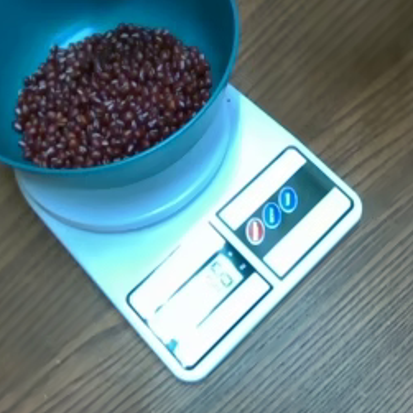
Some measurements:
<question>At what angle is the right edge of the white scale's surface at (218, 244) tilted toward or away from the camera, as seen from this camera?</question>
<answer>0°.</answer>
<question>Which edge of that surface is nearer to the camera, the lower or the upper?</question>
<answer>Lower.</answer>
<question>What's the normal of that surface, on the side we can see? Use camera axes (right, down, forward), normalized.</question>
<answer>(-0.02, -0.29, -0.96)</answer>
